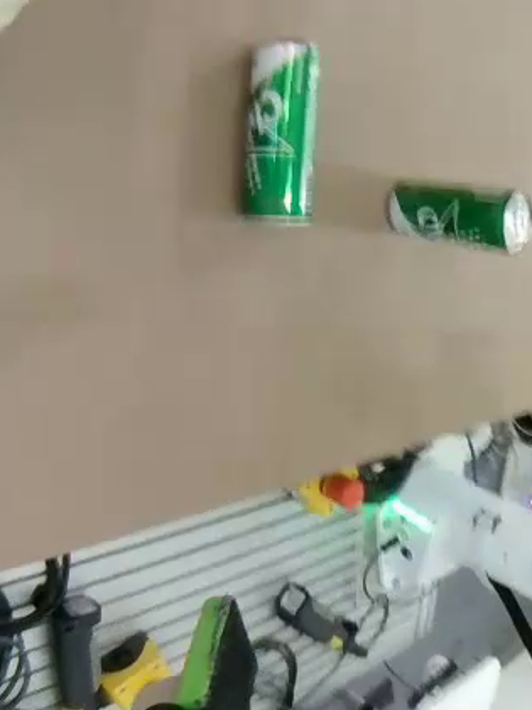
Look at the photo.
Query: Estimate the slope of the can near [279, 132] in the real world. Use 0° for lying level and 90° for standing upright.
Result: 1 degree.
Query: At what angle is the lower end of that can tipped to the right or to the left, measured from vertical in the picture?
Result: 4 degrees left.
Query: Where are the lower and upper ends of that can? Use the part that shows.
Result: [275, 223] and [286, 41]
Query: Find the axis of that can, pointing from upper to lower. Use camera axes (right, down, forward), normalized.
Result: (-0.01, 0.97, 0.26)
